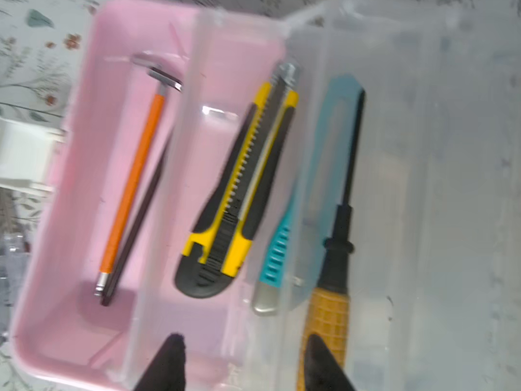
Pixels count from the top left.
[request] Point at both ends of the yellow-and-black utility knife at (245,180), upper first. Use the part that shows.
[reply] (292,63) and (197,299)
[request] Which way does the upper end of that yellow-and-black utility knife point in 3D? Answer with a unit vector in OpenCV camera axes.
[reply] (0.38, -0.92, 0.13)
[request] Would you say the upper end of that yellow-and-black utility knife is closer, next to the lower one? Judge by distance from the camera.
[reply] No.
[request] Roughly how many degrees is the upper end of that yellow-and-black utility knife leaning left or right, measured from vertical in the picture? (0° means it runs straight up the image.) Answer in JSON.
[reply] {"direction": "right", "degrees": 22}
